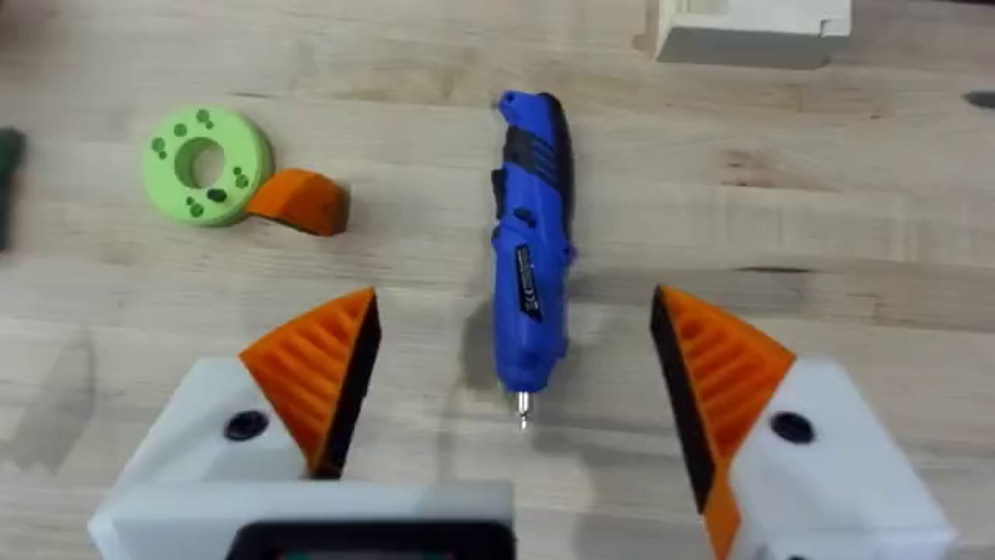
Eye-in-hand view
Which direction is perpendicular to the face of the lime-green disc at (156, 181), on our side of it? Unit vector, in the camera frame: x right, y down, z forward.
(-0.06, -0.06, -1.00)
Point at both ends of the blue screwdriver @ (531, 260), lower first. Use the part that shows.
(526, 428) and (535, 91)
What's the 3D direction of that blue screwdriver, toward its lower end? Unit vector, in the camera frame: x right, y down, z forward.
(-0.03, 0.99, -0.11)
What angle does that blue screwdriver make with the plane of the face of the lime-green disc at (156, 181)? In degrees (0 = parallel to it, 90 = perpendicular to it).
3 deg
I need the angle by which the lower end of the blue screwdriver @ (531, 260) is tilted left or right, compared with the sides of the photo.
2 deg left
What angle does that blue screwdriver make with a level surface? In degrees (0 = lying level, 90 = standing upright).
3 deg
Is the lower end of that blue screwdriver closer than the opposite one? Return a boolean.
true
